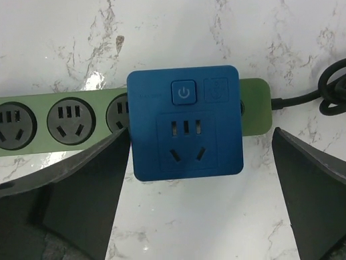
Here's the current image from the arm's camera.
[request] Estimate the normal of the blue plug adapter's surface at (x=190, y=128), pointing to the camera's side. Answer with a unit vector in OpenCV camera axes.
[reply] x=-0.09, y=0.10, z=-0.99
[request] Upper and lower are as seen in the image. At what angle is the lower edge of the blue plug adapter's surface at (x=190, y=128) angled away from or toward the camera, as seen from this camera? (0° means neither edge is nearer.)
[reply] Away from the camera by 5°
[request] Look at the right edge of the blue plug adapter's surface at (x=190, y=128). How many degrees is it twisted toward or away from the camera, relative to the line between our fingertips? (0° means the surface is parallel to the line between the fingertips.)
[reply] Away from the camera by 1°
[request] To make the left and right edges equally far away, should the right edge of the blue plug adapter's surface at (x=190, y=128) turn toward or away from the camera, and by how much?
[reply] Turn it away from the camera by 1°
